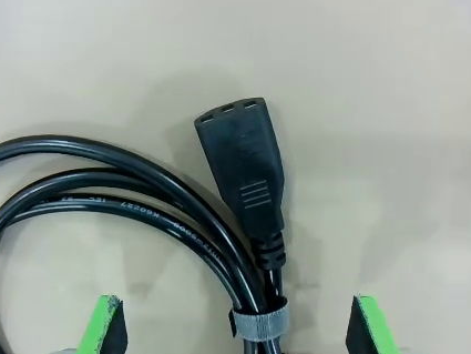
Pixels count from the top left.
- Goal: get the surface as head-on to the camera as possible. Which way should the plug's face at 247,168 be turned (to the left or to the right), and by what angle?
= turn it left by 4°
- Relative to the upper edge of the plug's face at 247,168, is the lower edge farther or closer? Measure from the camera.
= farther
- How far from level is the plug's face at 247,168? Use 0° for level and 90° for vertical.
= 2°
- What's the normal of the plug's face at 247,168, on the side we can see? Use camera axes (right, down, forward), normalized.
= (0.04, 0.31, -0.95)
